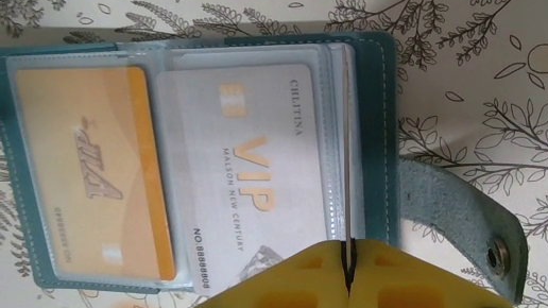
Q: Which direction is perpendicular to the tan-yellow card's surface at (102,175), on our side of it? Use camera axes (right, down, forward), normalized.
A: (-0.36, 0.34, -0.87)
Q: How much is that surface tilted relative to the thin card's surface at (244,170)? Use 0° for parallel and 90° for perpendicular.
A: 0 degrees
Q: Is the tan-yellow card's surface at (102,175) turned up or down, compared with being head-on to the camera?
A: down
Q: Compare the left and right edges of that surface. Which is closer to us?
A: the right edge
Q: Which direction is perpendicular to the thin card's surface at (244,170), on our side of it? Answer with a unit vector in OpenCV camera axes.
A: (-0.35, 0.34, -0.87)
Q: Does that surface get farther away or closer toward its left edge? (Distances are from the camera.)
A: farther away
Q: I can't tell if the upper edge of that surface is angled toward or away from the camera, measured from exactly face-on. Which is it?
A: toward the camera
